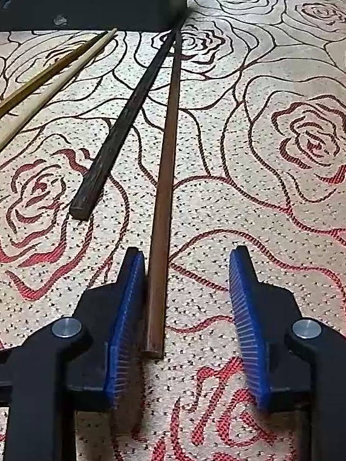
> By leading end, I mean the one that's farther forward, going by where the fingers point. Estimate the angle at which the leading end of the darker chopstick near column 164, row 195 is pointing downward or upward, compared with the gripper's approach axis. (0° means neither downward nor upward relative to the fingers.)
27 degrees upward
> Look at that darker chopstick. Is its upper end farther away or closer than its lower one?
farther away
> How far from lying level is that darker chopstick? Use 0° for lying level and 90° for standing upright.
1 degree
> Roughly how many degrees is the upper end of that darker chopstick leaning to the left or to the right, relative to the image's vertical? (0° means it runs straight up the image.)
5 degrees to the right
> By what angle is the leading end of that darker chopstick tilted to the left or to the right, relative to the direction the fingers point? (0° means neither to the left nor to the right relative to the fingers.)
1 degree to the right
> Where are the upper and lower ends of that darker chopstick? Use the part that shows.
column 179, row 32 and column 152, row 358
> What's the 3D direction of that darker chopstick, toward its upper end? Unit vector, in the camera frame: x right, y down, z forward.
(0.04, -0.78, 0.63)
